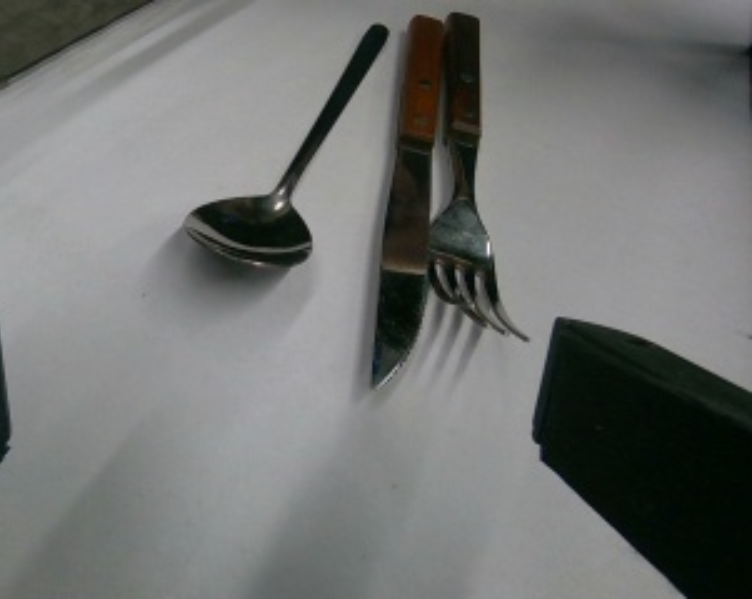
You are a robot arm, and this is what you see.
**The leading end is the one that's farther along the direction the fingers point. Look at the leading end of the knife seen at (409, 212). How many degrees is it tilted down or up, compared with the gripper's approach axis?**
up by 36°

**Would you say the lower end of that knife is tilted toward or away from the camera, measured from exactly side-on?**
toward the camera

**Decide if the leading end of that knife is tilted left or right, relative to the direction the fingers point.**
right

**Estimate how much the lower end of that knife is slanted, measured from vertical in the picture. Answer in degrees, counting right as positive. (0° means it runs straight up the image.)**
-5

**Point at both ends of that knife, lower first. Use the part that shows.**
(392, 388) and (427, 15)

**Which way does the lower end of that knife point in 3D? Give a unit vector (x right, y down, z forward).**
(-0.10, 0.78, -0.62)

